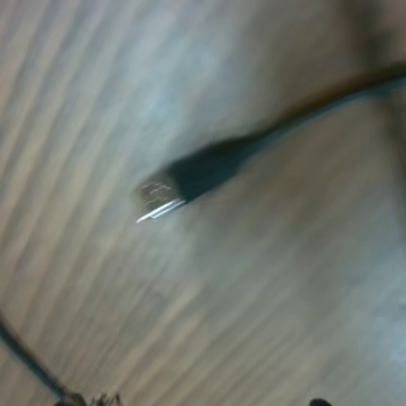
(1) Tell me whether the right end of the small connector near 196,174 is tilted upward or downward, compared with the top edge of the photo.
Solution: upward
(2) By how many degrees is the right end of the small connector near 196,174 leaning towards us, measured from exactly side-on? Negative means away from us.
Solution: 13
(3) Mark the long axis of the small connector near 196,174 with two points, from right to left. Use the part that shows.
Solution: 261,141 and 131,207
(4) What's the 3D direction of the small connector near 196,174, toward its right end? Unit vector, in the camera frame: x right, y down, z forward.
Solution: [0.87, -0.43, -0.24]
